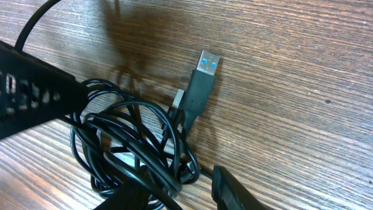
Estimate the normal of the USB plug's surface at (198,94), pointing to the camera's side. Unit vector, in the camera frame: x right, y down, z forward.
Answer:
(0.11, 0.12, -0.99)
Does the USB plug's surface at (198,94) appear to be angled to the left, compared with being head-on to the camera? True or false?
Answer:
False
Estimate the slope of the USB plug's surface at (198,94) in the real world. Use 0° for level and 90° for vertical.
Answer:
26 degrees
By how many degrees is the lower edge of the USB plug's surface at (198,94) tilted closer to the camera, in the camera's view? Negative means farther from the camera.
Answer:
-4
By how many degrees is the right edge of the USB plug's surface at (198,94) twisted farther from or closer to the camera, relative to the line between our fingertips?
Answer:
Farther from the camera by 6 degrees
